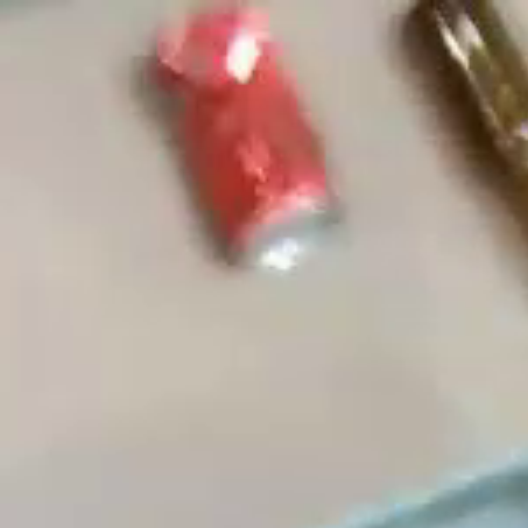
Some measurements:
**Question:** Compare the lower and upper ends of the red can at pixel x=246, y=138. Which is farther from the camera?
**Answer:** The upper end

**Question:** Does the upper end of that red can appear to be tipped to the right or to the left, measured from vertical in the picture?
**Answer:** To the left

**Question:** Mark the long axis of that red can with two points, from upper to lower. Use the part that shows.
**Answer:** x=201, y=12 and x=291, y=266

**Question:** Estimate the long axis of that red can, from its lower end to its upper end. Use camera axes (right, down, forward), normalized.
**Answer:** [-0.32, -0.90, 0.28]

